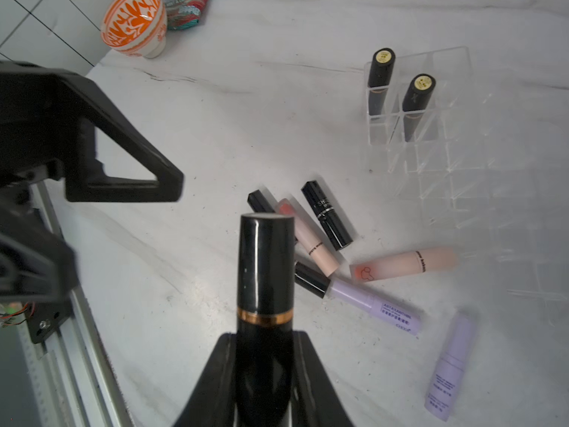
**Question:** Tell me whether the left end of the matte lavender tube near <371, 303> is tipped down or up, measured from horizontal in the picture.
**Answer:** Up.

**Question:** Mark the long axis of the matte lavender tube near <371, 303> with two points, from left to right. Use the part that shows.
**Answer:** <330, 283> and <419, 328>

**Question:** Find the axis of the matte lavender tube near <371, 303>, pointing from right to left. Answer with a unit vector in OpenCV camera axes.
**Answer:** [-0.88, -0.33, 0.34]

